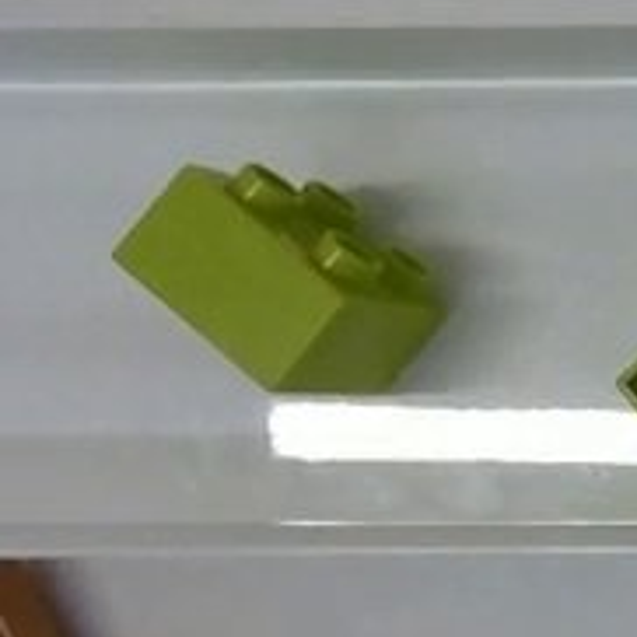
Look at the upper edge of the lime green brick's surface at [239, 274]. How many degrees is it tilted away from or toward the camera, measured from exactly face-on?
4° away

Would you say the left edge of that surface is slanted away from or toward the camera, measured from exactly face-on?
away

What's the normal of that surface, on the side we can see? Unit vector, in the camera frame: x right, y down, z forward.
[-0.50, -0.03, -0.86]

